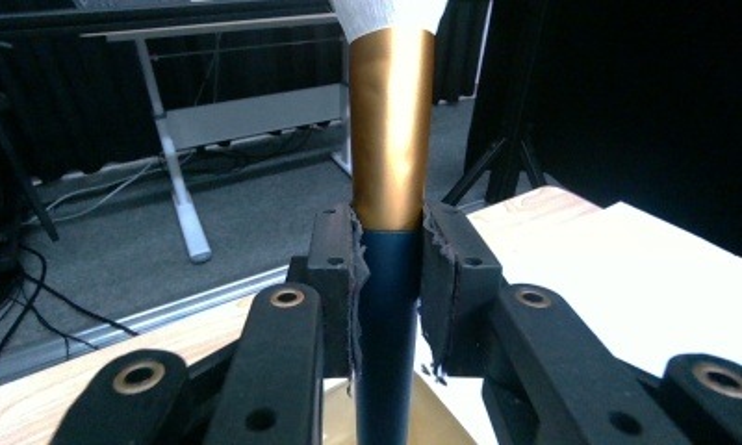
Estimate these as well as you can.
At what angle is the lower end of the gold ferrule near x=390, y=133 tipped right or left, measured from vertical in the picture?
1 degree left
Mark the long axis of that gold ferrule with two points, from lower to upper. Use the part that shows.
x=389, y=229 and x=390, y=28
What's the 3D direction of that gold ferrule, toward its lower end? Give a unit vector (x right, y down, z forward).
x=0.00, y=0.97, z=0.26
